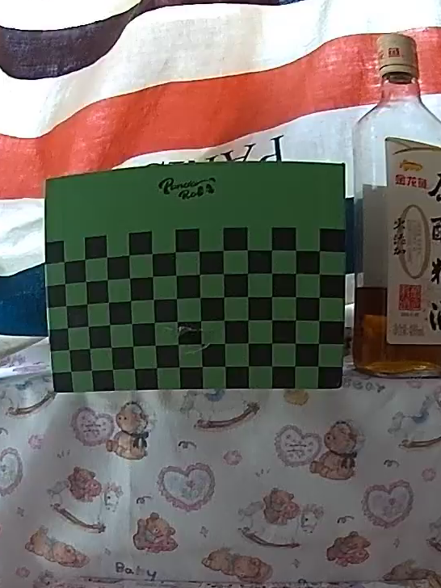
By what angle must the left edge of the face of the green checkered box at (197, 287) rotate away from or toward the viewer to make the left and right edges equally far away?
turn it toward the viewer by 6°
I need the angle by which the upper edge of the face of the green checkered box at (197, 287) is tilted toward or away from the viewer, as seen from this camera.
toward the viewer by 1°
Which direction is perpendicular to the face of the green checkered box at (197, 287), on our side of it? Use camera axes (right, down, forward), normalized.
(-0.06, 0.04, -1.00)
